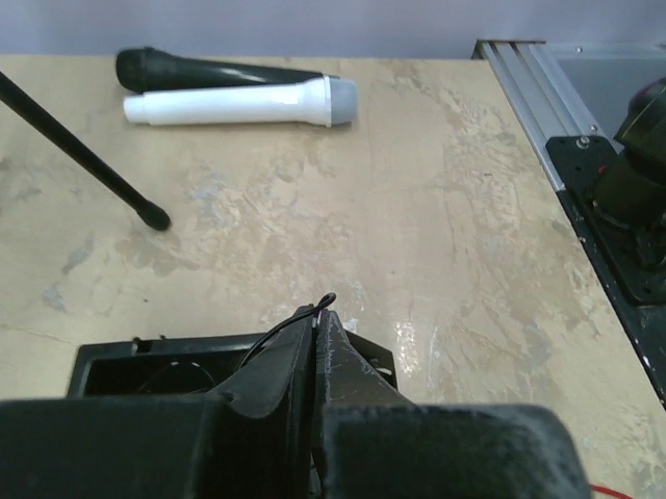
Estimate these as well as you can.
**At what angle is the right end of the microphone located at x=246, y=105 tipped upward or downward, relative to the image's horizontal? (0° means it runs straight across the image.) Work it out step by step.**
Ends: right x=357, y=100; left x=124, y=111
Result: upward by 3°

